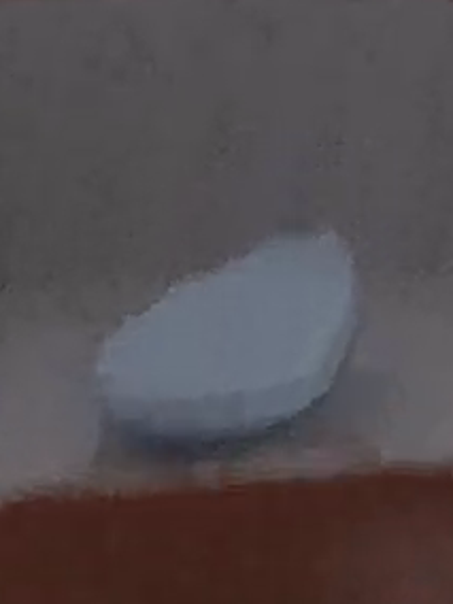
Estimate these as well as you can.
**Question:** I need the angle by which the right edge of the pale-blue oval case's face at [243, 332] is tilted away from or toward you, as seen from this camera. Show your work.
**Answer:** Normal (right, down, forward): x=0.03, y=-0.90, z=-0.44
Result: 4 deg away from me

